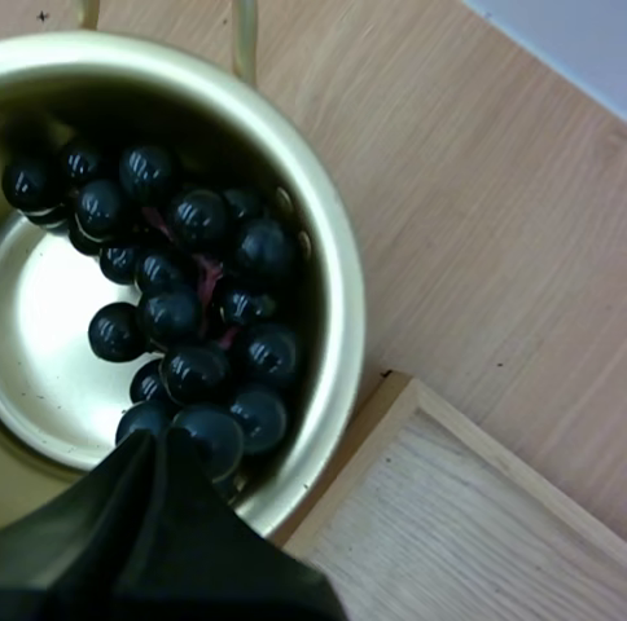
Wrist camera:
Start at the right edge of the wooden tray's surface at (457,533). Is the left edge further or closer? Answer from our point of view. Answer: Closer.
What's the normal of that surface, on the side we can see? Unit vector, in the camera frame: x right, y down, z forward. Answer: x=0.17, y=-0.03, z=-0.98
